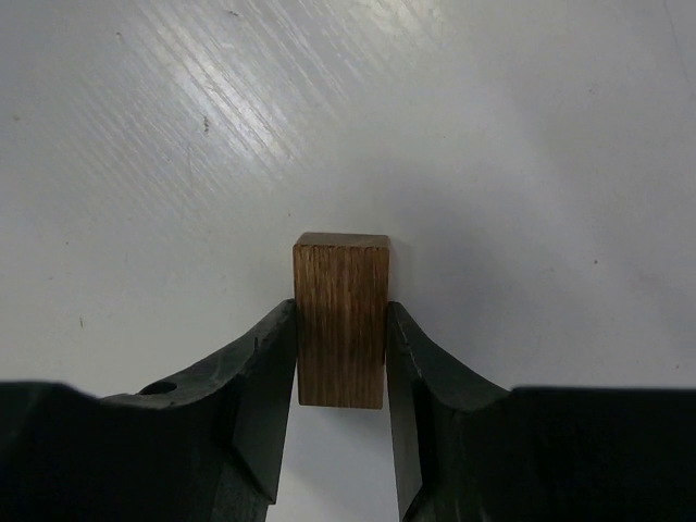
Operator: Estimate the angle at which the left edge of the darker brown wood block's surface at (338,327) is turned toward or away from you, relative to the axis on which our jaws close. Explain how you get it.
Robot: Normal (right, down, forward): x=-0.09, y=0.32, z=-0.94
Line between the fingertips: x=1.00, y=0.00, z=-0.03
Result: Away by 3 degrees
